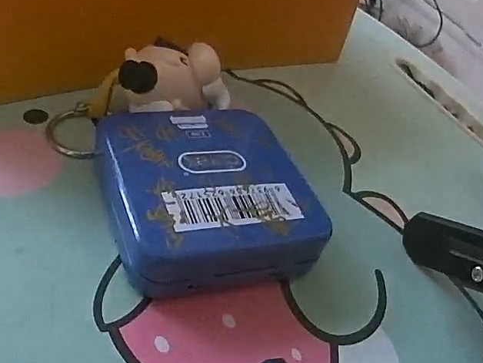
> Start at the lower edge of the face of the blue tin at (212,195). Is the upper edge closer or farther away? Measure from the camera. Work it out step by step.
Normal (right, down, forward): (0.26, -0.70, -0.67)
Result: farther away
